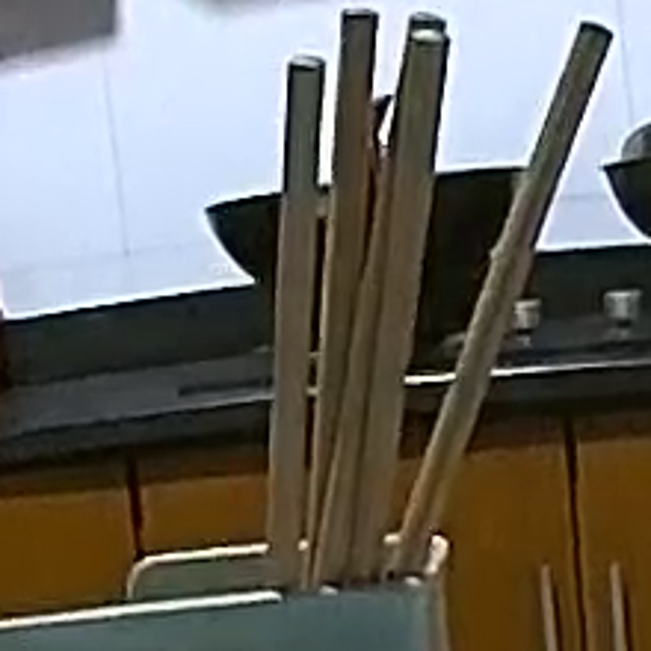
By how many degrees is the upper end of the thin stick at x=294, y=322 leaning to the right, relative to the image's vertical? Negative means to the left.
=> 3
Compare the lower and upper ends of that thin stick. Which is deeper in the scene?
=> lower
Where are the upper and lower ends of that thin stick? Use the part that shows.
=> x=309, y=60 and x=282, y=587
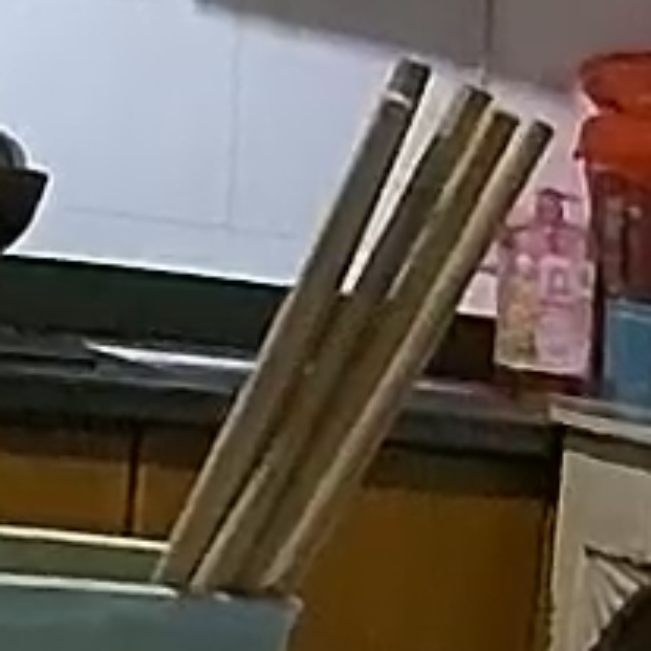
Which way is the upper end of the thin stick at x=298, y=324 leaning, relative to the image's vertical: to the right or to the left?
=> right
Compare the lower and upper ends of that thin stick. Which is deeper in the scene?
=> lower
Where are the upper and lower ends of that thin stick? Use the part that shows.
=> x=421, y=63 and x=168, y=585
